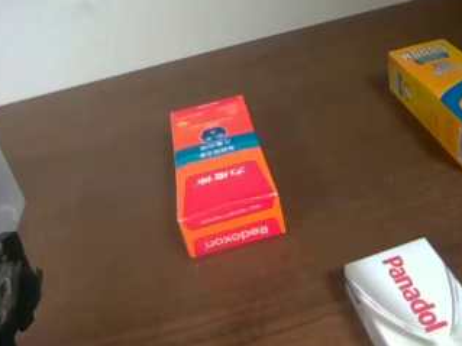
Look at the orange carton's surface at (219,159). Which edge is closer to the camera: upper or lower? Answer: lower
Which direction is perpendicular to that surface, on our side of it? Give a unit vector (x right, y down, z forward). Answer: x=-0.21, y=-0.76, z=-0.61
